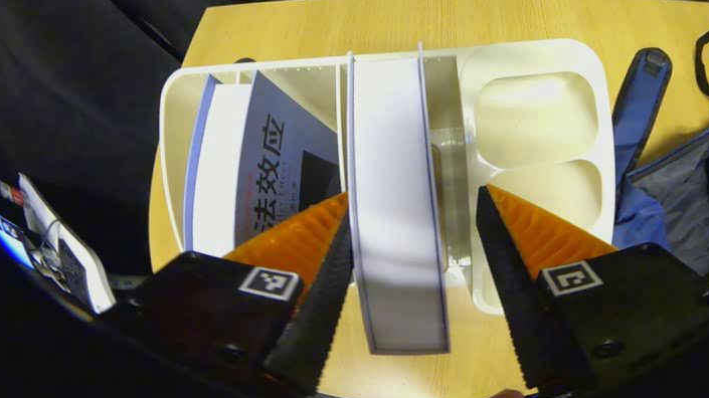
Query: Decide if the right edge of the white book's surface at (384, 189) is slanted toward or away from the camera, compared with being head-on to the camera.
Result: toward
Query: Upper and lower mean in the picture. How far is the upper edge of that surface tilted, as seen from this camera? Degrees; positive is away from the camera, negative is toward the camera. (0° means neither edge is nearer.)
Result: 5
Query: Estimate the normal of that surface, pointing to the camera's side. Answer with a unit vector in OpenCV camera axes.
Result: [-0.23, -0.06, -0.97]
